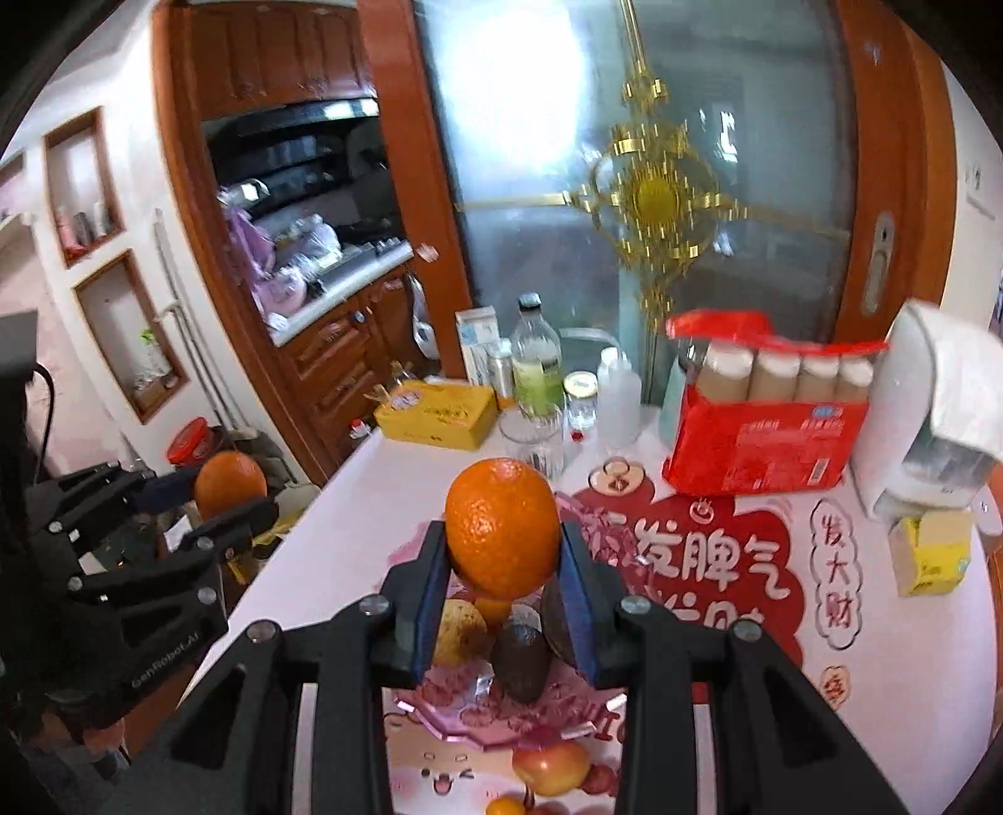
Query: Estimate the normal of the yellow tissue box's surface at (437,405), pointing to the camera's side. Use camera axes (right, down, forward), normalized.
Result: [-0.15, -0.76, -0.63]
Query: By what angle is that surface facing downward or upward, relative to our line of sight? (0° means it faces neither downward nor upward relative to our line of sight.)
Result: 52 degrees upward.
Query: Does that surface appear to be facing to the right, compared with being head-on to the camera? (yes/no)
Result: No.
